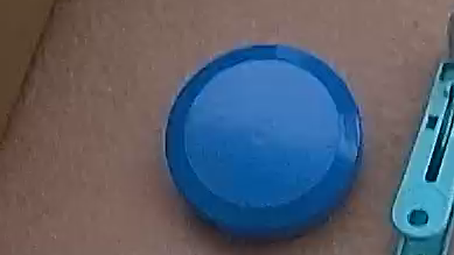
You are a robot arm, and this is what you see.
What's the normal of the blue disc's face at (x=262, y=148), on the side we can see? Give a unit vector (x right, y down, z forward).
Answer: (-0.16, -0.32, -0.93)
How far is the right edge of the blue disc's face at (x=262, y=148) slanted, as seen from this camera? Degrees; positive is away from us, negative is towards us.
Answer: -7
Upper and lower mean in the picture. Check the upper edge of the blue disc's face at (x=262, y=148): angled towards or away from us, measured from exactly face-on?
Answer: away
